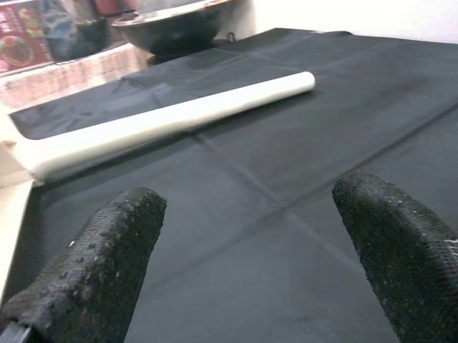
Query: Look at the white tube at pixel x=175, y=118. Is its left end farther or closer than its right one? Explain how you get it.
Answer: Ends: left x=18, y=165; right x=314, y=78
Axis, right to left (right, down, forward): x=-0.91, y=0.33, z=-0.26
Result: closer
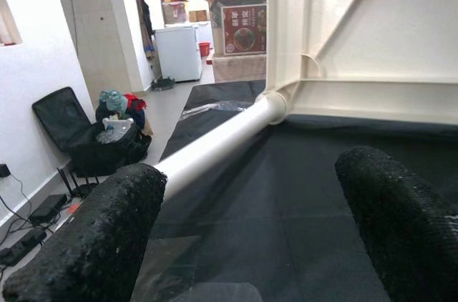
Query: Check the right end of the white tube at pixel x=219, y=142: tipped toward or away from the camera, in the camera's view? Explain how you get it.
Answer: Ends: right x=283, y=99; left x=154, y=186
Axis, left to right (right, down, forward): x=0.57, y=-0.42, z=0.70
Result: away from the camera
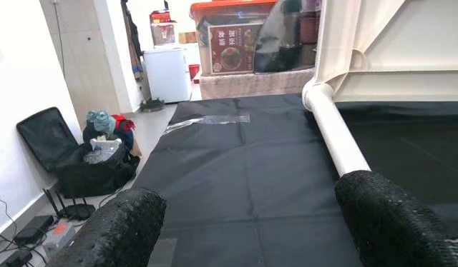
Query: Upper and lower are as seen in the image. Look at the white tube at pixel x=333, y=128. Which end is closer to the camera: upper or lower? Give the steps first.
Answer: Ends: upper x=312, y=80; lower x=355, y=176
Axis, lower to upper (right, down, forward): x=0.04, y=-0.54, z=0.84
Result: the lower end
